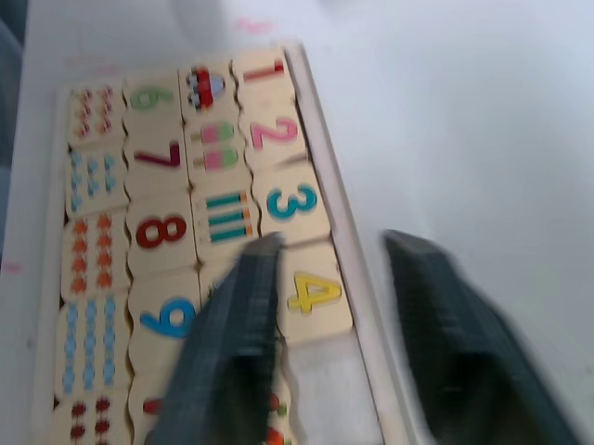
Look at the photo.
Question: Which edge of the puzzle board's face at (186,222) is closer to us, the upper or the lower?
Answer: The lower edge

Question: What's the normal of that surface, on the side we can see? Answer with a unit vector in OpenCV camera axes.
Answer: (-0.05, -0.38, -0.92)

